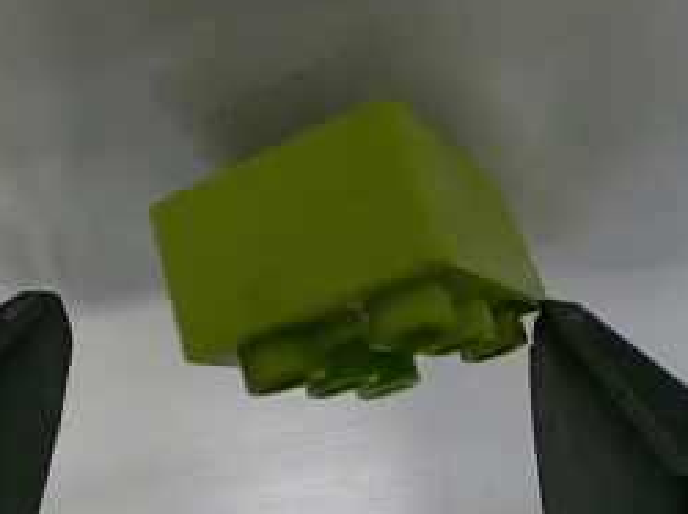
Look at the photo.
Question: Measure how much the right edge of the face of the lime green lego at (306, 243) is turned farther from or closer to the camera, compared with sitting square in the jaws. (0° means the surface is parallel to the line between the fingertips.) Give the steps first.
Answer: Normal (right, down, forward): x=-0.39, y=-0.14, z=-0.91
Line between the fingertips: x=1.00, y=0.01, z=0.01
Result: 24° closer to the camera

